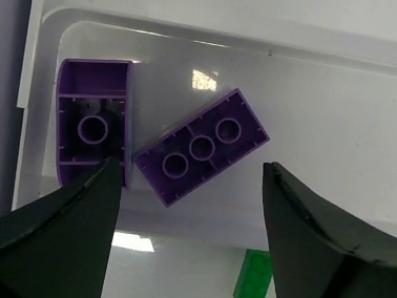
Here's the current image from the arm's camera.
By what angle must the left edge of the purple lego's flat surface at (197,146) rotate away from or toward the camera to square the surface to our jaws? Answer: turn it 6 deg away from the camera
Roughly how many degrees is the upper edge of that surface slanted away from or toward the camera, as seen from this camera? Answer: 7 deg toward
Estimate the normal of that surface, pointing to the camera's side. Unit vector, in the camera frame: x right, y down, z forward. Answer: (0.08, 0.12, -0.99)
